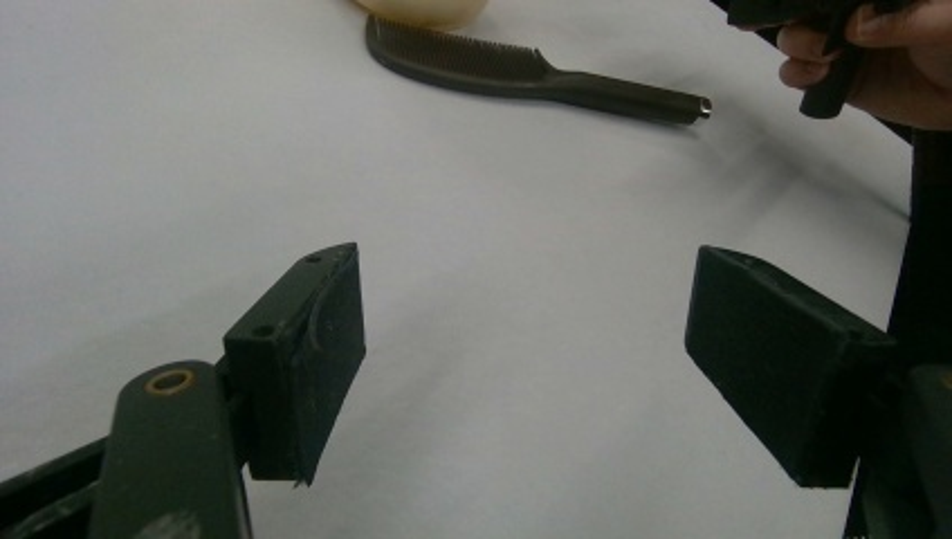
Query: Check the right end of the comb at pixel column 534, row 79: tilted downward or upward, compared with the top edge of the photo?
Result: down
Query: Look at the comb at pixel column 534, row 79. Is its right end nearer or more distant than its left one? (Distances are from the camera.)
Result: more distant
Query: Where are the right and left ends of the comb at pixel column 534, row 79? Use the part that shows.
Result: column 708, row 117 and column 364, row 43
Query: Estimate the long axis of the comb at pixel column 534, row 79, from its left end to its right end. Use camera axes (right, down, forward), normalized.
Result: [0.95, 0.08, 0.30]
